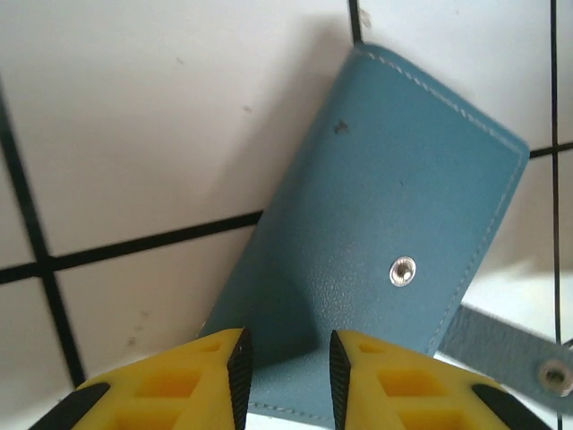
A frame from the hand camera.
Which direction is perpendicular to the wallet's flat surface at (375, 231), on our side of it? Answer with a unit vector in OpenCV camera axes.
(0.25, 0.13, -0.96)
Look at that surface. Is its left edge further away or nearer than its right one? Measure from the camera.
nearer
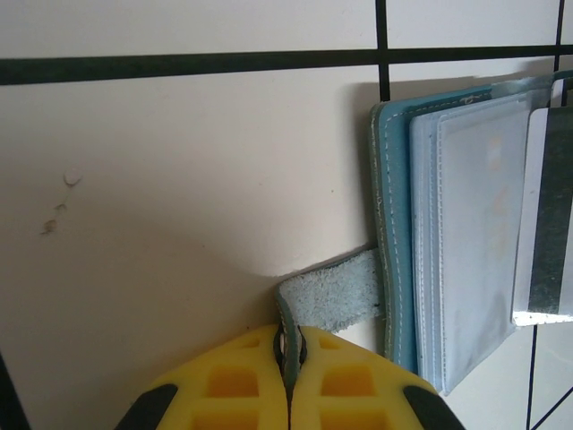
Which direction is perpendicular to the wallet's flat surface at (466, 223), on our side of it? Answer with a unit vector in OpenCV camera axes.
(0.54, 0.16, -0.83)
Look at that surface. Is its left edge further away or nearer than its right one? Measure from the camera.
nearer
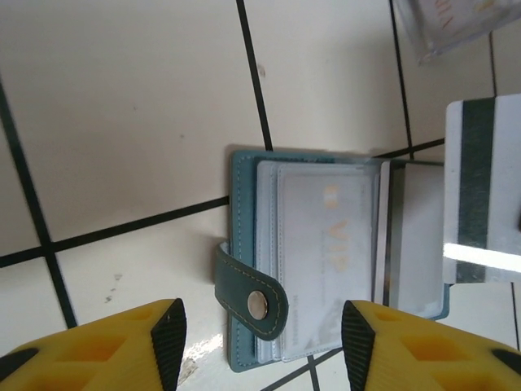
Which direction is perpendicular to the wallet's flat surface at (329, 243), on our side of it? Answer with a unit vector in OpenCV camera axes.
(0.44, 0.01, -0.90)
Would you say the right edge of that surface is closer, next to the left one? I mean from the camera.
no
